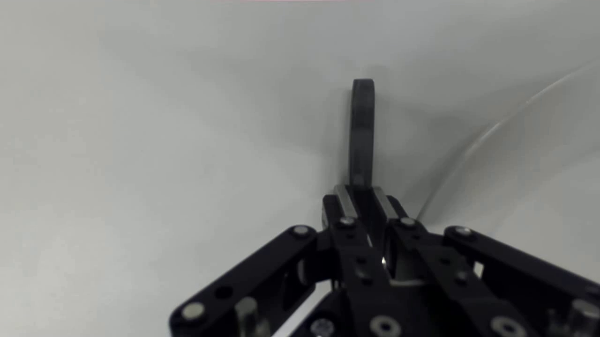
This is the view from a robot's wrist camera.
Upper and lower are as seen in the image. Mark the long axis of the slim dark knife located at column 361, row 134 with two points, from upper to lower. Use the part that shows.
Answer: column 362, row 78 and column 359, row 187
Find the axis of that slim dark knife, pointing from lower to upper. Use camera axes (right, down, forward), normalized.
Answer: x=-0.01, y=-0.98, z=-0.22
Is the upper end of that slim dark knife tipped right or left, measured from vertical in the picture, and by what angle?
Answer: Right by 2°.
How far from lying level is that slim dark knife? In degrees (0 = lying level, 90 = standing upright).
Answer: 0°.
